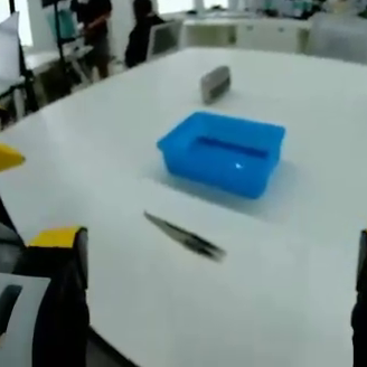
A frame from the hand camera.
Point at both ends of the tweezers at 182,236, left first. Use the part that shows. 143,213 and 223,257
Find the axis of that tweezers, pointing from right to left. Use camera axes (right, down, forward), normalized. x=-0.77, y=-0.34, z=0.53
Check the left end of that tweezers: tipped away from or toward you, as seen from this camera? Away.
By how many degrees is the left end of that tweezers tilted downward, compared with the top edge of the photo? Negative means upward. -29
